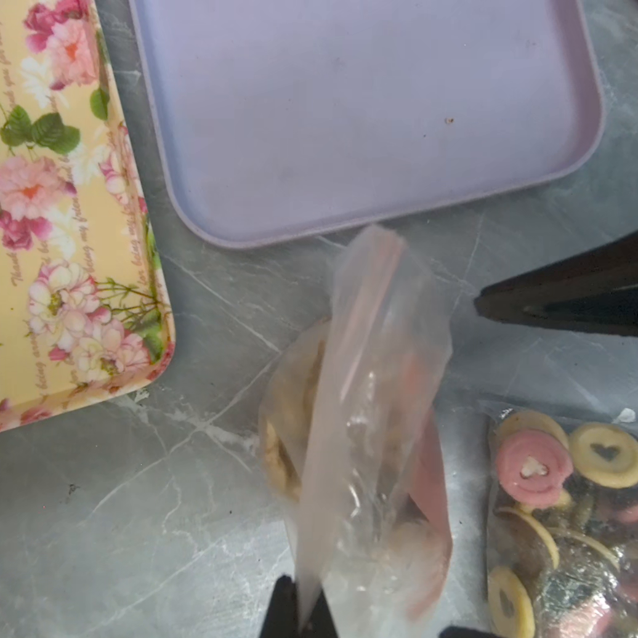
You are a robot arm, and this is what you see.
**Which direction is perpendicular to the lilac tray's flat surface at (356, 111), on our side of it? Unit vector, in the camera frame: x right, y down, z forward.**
x=0.09, y=-0.14, z=-0.99

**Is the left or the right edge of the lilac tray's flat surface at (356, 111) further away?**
Right.

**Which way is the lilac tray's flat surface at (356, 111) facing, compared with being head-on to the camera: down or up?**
Up.

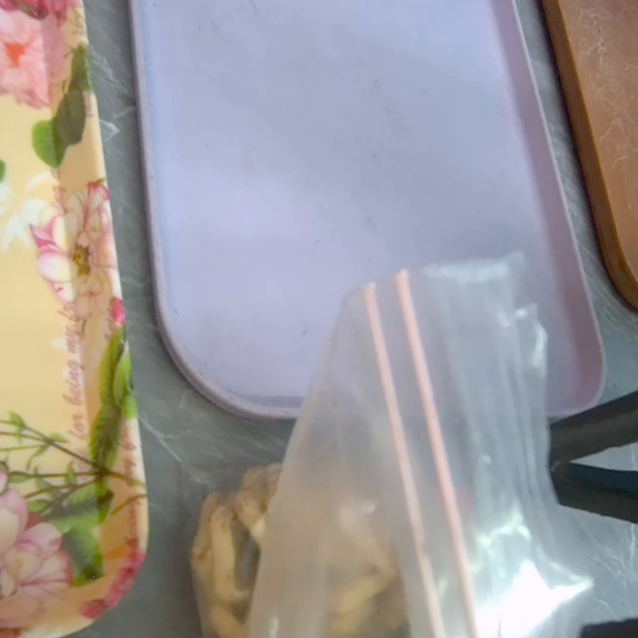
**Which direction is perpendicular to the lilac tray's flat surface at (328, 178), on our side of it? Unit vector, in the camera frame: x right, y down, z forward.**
x=0.50, y=-0.42, z=-0.76

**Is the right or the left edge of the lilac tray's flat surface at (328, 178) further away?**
Right.

